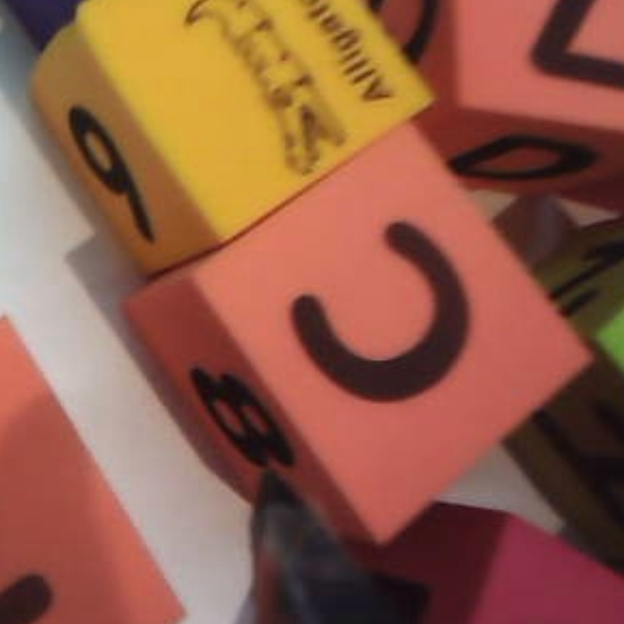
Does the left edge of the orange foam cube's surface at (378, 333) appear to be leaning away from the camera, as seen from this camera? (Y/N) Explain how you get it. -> Normal (right, down, forward): x=0.41, y=-0.12, z=-0.90
Result: N
